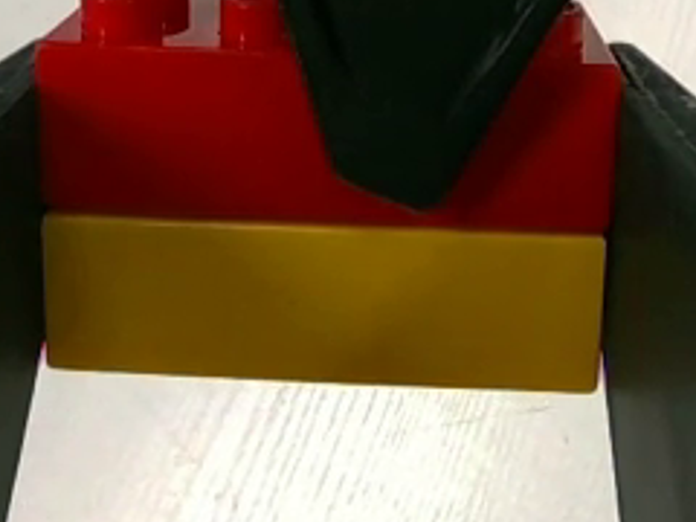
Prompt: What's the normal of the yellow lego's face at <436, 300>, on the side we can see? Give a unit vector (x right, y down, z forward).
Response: [-0.14, 0.65, -0.75]

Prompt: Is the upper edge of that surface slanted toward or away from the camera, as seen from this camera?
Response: Toward the camera.

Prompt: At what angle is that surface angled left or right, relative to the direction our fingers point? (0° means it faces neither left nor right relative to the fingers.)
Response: 8° left.

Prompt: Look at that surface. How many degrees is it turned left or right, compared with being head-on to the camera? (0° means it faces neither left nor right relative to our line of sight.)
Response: 6° left.

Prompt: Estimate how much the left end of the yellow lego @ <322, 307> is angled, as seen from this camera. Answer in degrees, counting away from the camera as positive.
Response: 3

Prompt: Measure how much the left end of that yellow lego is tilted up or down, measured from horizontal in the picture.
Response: 3° up.

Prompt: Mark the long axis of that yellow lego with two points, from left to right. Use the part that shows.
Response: <36, 293> and <606, 319>

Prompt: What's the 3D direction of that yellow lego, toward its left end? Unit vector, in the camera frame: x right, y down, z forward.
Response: [-1.00, -0.04, 0.03]

